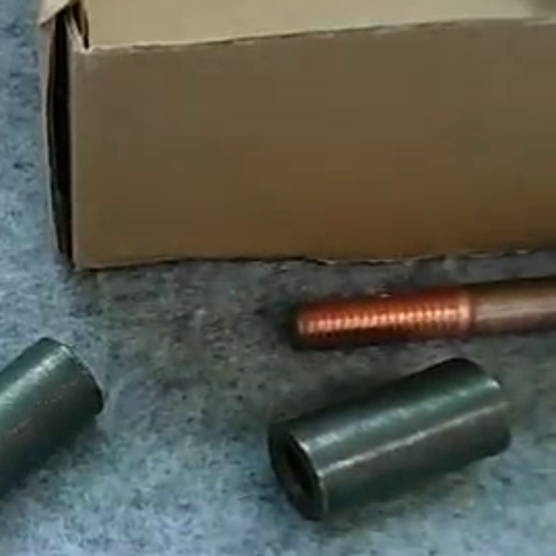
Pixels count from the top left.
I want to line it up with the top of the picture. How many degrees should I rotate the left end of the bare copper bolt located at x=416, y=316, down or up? Turn it up by 5 degrees
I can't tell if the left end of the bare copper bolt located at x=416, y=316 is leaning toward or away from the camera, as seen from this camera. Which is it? Toward
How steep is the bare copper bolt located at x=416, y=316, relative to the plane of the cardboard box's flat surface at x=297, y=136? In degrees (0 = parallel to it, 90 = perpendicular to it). 2 degrees
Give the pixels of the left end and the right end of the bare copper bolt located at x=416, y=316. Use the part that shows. x=290, y=327 and x=555, y=303
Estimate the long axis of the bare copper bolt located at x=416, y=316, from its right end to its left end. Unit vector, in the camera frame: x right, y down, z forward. [-0.98, 0.08, -0.16]
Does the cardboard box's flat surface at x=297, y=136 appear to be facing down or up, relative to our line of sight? Down
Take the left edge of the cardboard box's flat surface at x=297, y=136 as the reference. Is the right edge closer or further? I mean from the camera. Further
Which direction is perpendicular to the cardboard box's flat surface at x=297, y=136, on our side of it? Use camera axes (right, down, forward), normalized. [0.12, 0.86, -0.49]
